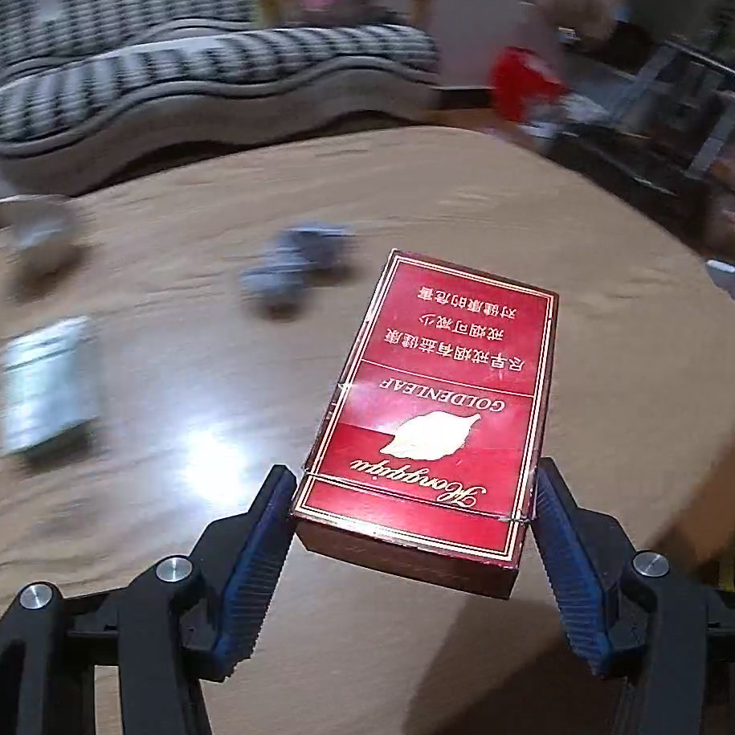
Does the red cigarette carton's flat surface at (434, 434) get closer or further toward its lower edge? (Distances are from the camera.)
Closer

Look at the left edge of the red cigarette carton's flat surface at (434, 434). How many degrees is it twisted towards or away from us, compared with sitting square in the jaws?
0 degrees

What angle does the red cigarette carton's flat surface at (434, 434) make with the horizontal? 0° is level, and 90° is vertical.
13 degrees

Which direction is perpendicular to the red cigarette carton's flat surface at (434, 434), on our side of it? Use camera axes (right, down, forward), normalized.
x=-0.05, y=-0.52, z=-0.85

